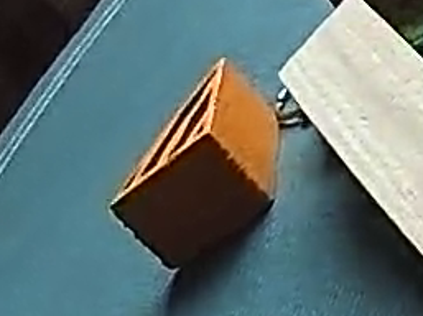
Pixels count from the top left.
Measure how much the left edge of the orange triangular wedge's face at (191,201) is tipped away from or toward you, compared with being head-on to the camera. Away from me by 7°
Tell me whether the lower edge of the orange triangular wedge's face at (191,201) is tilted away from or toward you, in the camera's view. Away from me
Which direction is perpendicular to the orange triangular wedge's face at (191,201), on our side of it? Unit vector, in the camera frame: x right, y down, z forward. x=-0.09, y=0.53, z=-0.84
